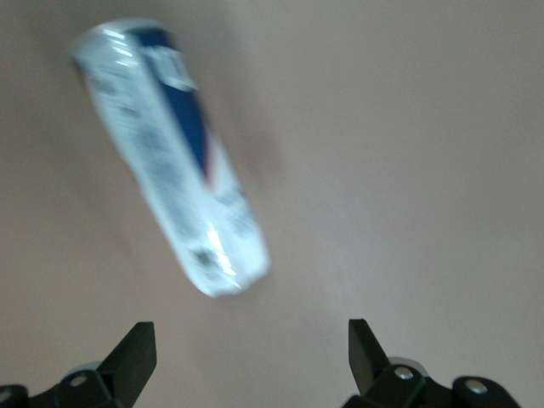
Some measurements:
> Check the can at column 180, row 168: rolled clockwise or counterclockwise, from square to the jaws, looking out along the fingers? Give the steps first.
Ends: lower column 244, row 289; upper column 104, row 23
Axis, upper to lower (right, down, forward): [0.40, 0.87, 0.27]
Fingers: [0.00, -0.11, 0.99]
Result: counterclockwise
